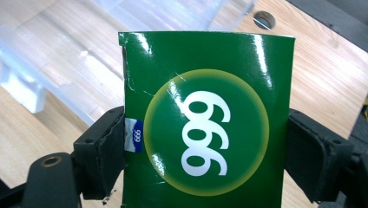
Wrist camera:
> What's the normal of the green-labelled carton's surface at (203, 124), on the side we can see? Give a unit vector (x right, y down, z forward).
x=-0.02, y=0.11, z=-0.99
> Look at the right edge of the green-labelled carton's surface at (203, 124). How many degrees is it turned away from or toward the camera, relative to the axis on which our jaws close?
Toward the camera by 2 degrees.
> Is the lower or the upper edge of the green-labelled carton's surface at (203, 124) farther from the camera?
The lower edge.
